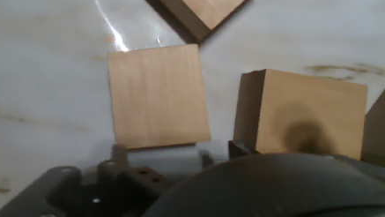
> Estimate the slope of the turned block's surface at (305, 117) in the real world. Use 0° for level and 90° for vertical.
1°
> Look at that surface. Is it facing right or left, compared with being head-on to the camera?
Right
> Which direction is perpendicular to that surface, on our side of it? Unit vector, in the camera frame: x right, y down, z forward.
x=0.14, y=0.03, z=-0.99
